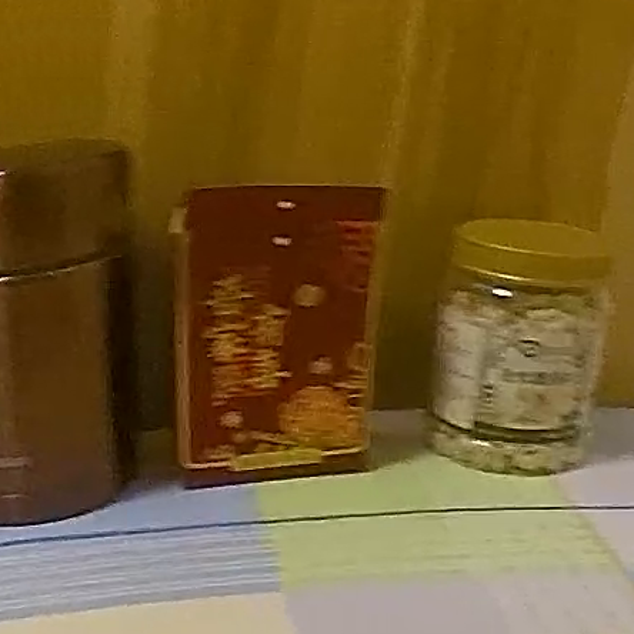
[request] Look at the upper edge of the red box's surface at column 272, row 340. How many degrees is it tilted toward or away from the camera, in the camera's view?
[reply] 17° toward
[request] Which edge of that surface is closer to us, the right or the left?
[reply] left
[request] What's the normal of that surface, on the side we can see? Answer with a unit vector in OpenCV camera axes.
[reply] x=0.20, y=0.27, z=-0.94
